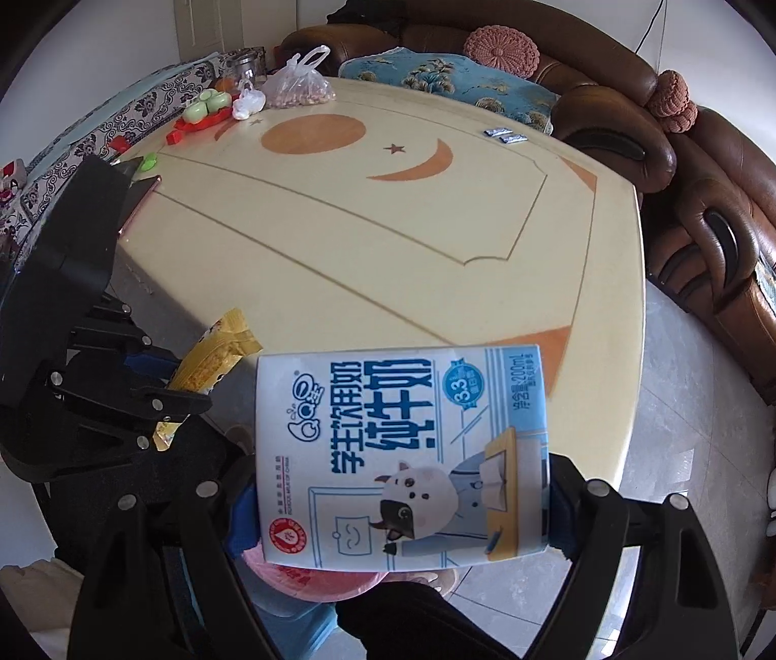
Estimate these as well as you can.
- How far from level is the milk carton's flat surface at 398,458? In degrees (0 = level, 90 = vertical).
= 11 degrees.
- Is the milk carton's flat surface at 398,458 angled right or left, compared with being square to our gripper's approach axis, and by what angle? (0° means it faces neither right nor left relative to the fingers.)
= Right by 1 degree.
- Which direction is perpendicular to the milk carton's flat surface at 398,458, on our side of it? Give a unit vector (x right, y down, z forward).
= (-0.03, -0.32, -0.95)
